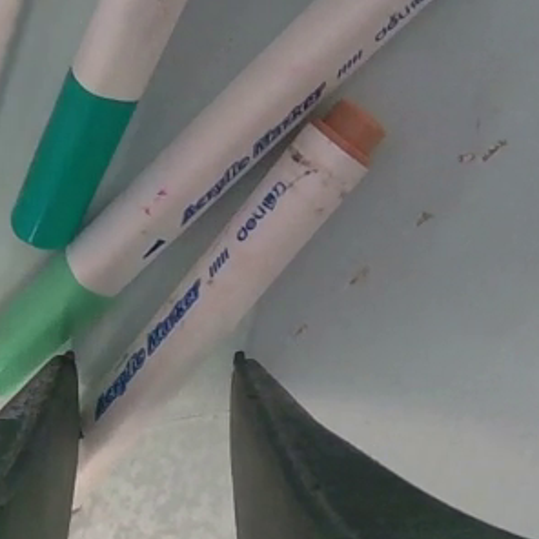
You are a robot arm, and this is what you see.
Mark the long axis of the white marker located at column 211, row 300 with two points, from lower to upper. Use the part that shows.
column 56, row 484 and column 367, row 113
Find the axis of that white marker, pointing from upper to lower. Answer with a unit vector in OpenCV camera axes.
[-0.62, 0.74, 0.26]
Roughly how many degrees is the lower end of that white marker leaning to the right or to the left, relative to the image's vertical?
to the left by 40°
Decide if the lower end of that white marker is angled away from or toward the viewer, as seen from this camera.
away from the viewer
